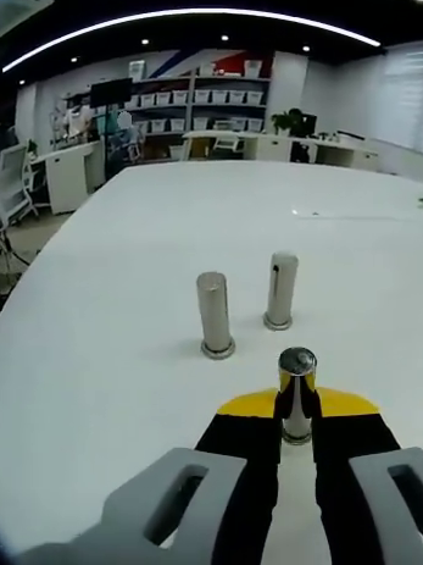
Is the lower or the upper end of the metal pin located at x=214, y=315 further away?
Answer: The lower end.
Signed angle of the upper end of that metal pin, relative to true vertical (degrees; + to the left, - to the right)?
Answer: 2
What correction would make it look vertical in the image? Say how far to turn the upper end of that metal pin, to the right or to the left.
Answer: Turn it to the right by 8 deg.
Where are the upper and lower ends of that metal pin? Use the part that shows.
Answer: x=209, y=272 and x=221, y=359
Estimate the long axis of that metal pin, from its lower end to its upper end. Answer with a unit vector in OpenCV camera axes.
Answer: x=-0.09, y=-0.82, z=-0.56
